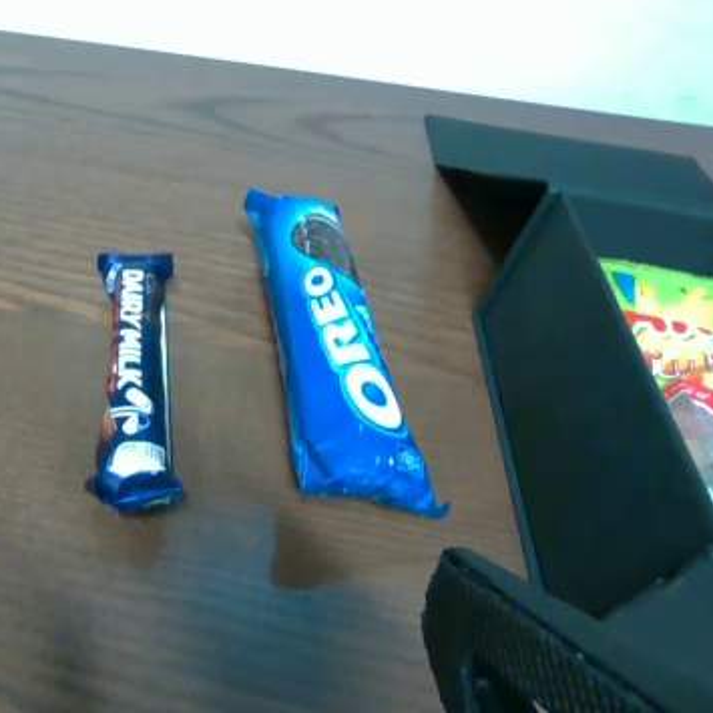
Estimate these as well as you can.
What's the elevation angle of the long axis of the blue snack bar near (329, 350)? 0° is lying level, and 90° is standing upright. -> 4°
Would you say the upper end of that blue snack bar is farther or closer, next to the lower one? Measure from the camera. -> farther
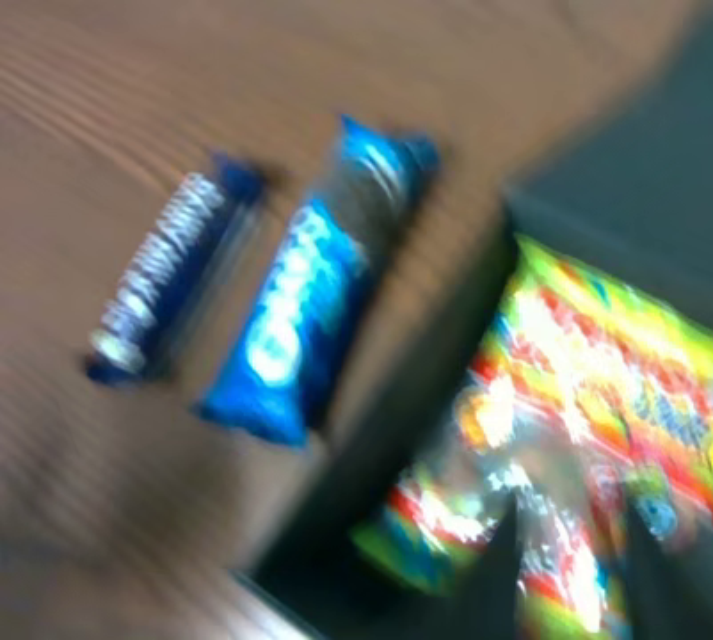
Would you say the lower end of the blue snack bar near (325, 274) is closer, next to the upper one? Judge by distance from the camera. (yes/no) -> yes
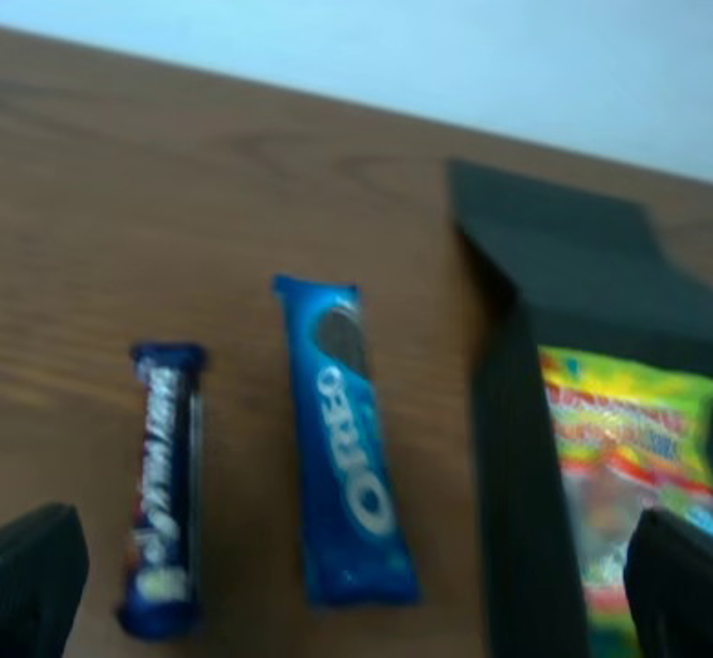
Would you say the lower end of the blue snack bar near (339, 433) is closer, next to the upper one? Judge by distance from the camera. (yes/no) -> yes
